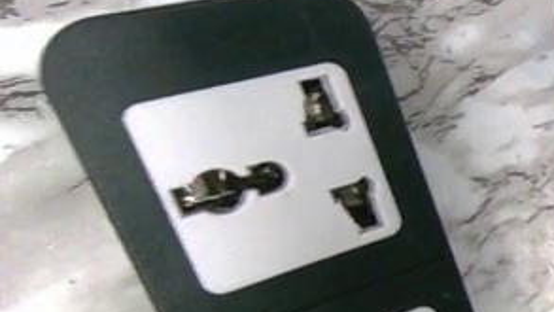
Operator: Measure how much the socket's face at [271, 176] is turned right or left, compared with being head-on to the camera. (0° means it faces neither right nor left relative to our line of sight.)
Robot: Right by 9°
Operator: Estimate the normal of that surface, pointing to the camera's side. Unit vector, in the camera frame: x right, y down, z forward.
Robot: [0.16, 0.02, -0.99]
